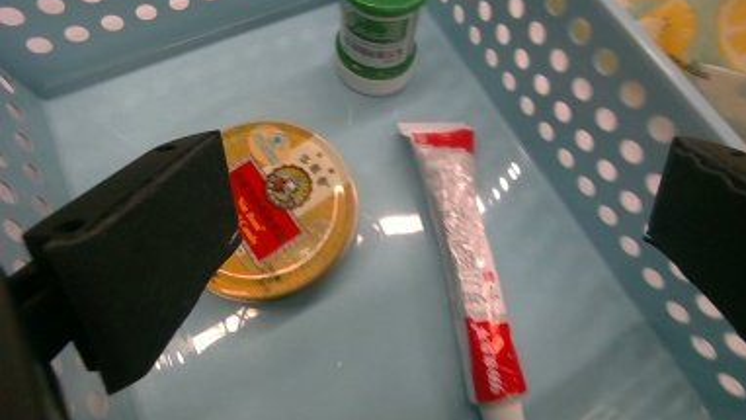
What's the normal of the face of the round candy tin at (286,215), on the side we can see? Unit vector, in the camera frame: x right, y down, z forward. x=0.02, y=-0.29, z=-0.96
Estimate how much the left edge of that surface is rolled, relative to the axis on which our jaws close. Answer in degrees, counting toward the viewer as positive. 6
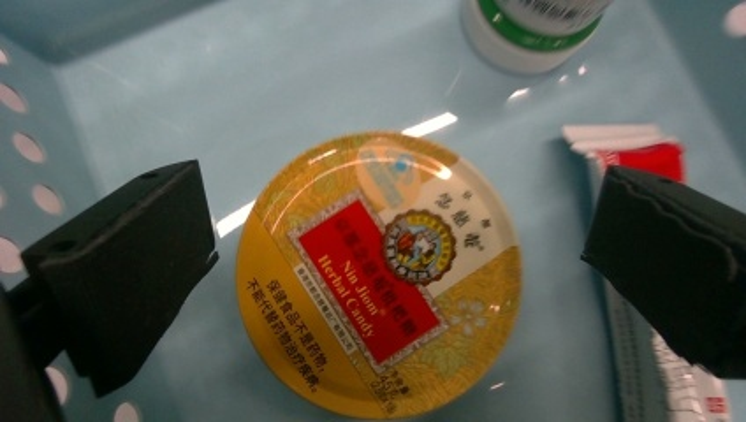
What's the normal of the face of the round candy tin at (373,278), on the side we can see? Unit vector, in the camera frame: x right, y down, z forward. x=0.03, y=-0.06, z=-1.00
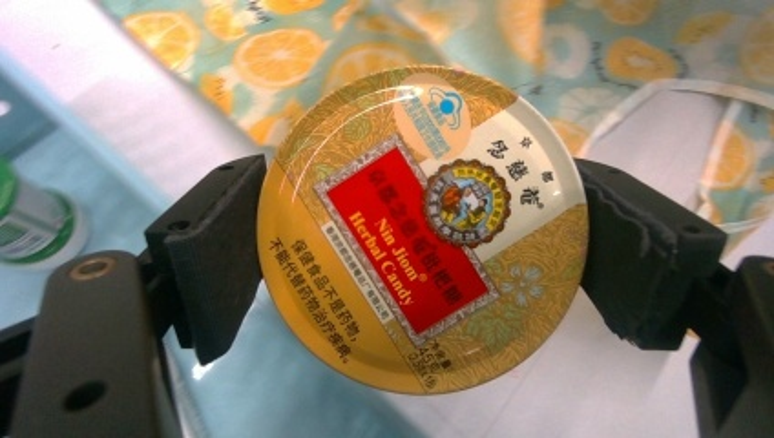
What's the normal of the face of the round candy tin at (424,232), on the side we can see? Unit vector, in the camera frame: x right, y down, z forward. x=-0.04, y=0.05, z=-1.00
